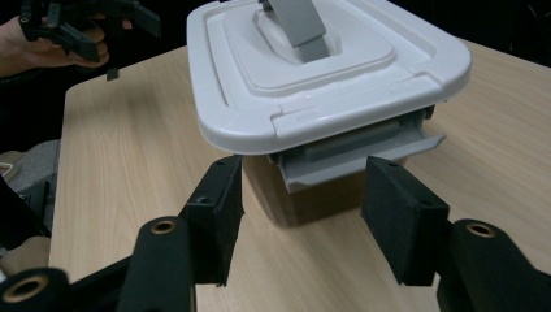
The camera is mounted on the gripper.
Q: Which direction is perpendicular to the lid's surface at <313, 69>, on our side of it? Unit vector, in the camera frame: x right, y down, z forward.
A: (-0.13, -0.69, -0.71)
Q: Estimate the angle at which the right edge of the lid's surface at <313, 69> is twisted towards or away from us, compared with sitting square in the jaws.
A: Towards by 8°.
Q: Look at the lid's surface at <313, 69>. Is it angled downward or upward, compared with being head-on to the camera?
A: Up.
